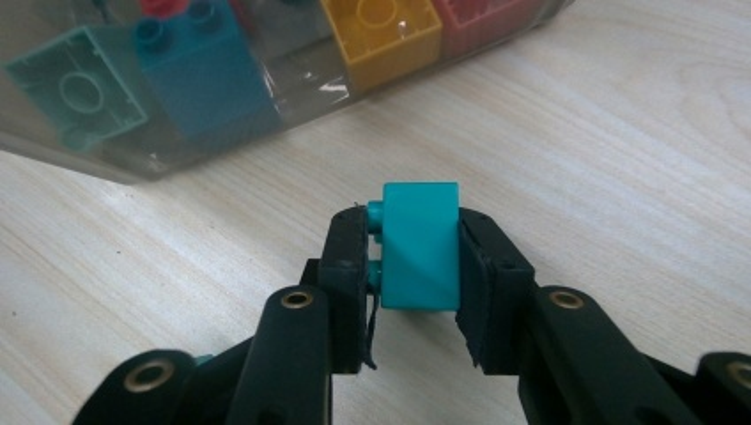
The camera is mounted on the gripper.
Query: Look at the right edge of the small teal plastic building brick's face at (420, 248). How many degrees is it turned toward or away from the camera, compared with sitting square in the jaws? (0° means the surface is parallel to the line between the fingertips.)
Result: toward by 3 deg
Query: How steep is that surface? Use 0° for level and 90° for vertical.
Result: 3 deg
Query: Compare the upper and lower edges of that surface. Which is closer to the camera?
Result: lower
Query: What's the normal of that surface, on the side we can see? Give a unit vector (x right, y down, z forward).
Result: [-0.04, -0.24, -0.97]
